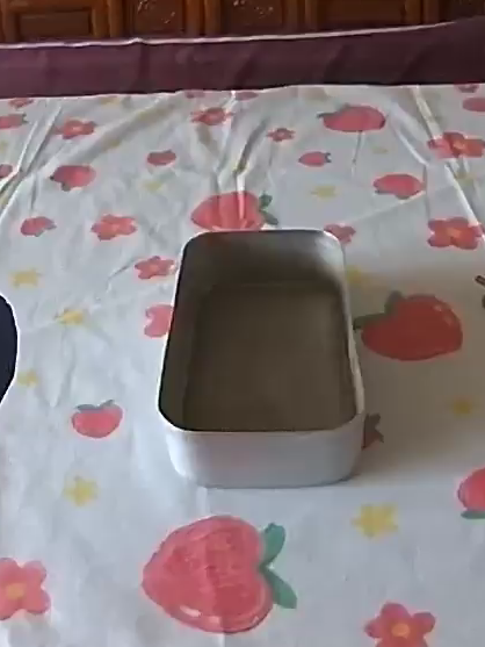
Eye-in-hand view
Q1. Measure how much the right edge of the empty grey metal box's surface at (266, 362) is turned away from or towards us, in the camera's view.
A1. Towards us by 3°

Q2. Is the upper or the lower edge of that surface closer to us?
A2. The lower edge

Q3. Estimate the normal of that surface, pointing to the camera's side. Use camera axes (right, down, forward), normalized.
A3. (-0.05, -0.75, -0.66)

